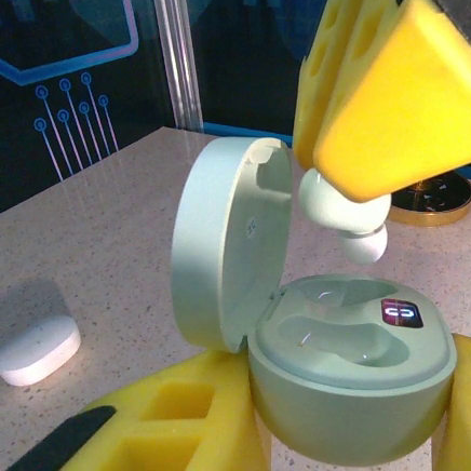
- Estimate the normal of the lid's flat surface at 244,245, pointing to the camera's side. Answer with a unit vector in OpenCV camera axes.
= (0.95, 0.08, -0.32)
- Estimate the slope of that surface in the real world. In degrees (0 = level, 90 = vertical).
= 89 deg
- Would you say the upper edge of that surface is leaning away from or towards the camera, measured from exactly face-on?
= Towards the camera
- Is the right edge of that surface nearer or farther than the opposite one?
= Farther
